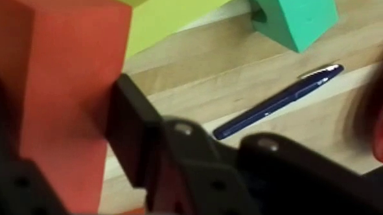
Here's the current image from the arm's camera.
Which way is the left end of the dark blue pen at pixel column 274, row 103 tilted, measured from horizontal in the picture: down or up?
down
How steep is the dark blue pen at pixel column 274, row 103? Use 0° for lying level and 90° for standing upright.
0 degrees
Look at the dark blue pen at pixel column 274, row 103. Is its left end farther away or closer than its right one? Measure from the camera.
closer
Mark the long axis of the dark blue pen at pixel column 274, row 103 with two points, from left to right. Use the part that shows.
column 214, row 137 and column 342, row 65
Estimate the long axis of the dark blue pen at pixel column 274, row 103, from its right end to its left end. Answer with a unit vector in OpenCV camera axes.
[-0.75, 0.46, -0.48]
